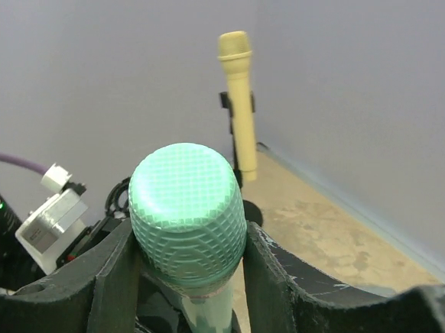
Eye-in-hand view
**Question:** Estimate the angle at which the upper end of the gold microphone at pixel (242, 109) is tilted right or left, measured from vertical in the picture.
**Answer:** 6° left

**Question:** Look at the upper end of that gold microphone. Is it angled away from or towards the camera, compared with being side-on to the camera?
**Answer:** Towards

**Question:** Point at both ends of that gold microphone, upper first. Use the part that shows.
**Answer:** (233, 31) and (250, 180)

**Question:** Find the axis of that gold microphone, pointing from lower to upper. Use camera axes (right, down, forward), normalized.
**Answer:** (-0.14, -0.90, -0.41)

